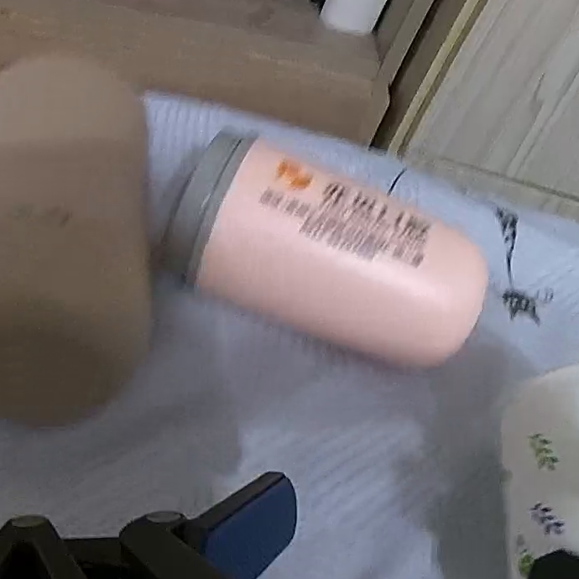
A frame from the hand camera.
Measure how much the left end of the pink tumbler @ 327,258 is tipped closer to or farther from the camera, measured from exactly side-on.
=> 10 deg closer to the camera
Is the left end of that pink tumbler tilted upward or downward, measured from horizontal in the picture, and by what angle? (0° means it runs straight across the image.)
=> 23 deg upward
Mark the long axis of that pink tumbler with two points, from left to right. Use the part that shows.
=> 179,195 and 476,322
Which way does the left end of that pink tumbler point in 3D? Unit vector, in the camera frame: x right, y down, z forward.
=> (-0.92, -0.37, -0.12)
